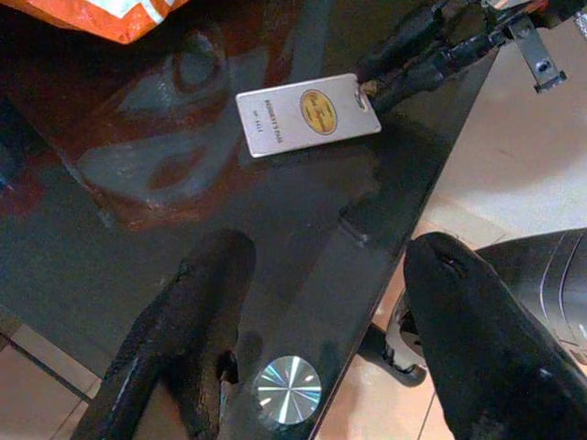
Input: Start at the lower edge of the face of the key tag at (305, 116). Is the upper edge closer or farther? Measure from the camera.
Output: farther
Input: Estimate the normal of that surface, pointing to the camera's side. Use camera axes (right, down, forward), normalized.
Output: [0.05, -0.33, -0.94]
